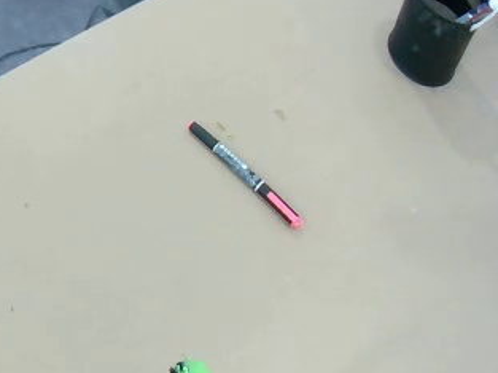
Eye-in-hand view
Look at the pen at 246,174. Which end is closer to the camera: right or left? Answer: The right end.
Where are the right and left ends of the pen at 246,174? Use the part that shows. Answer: 301,227 and 189,123
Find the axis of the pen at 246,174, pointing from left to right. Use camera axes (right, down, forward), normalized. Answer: x=0.72, y=0.65, z=-0.24
